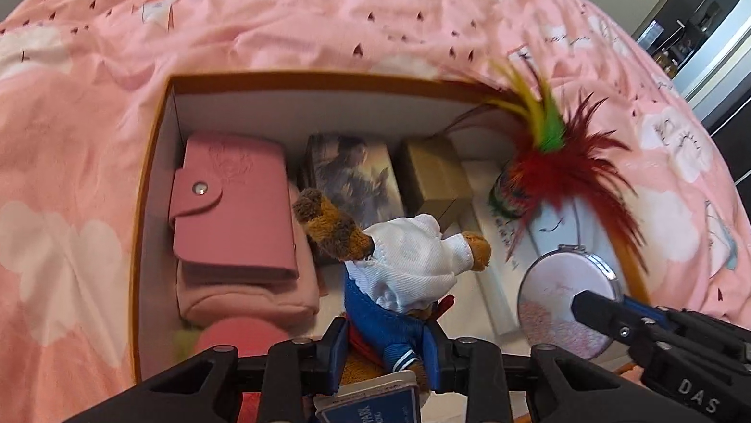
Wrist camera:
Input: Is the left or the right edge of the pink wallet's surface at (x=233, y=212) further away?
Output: the right edge
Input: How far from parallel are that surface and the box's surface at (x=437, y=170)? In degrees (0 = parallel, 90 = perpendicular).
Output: 17 deg
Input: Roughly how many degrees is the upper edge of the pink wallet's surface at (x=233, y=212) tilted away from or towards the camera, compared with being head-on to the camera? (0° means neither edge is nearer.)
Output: 36 deg away from the camera
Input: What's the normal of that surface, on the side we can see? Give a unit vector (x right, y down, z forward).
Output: [0.46, -0.57, -0.68]
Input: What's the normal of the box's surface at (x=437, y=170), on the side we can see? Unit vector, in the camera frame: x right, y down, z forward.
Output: [0.24, -0.47, -0.85]
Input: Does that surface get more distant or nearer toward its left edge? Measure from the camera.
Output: nearer
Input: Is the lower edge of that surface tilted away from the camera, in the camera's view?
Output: no
